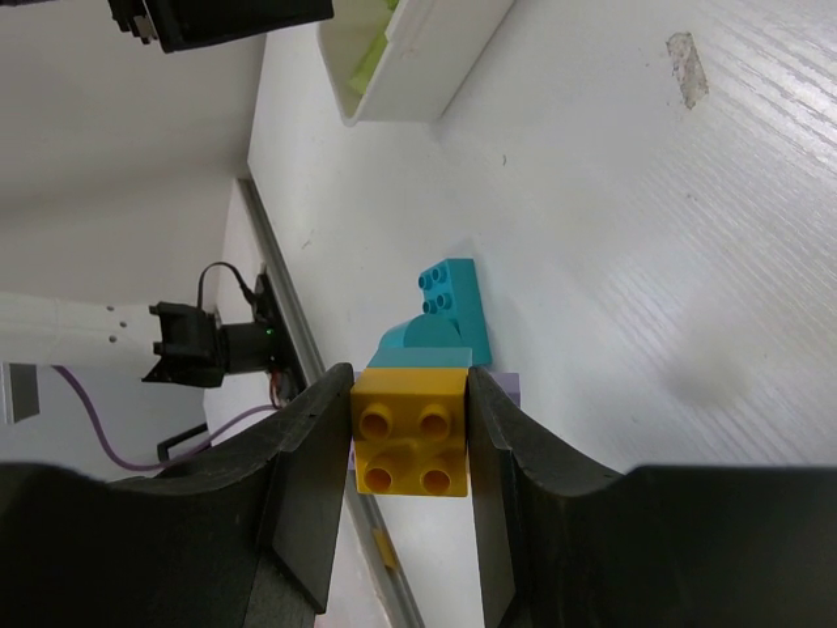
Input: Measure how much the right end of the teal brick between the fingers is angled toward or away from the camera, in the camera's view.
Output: 7 deg toward
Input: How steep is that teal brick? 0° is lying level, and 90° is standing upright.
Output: 51 deg
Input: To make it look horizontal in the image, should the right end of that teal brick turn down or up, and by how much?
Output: 0 deg
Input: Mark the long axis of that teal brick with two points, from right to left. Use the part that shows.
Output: (x=471, y=357) and (x=368, y=357)
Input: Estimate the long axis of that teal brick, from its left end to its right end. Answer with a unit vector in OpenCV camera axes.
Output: x=0.99, y=0.00, z=-0.12
